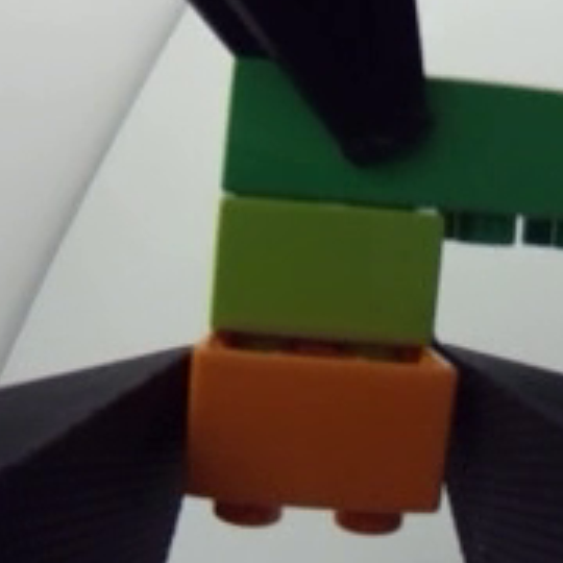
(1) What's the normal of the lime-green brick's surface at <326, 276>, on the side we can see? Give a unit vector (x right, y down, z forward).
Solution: [-0.04, 0.08, -1.00]
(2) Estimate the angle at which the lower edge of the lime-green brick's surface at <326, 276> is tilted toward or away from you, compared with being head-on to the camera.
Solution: 4° away from me
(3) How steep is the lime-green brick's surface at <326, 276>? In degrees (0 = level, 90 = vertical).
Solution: 56°
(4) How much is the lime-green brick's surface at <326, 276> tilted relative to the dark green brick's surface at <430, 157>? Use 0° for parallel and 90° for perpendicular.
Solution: 1°
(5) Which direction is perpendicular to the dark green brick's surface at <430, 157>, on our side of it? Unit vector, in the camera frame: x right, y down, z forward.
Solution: [-0.04, 0.06, -1.00]
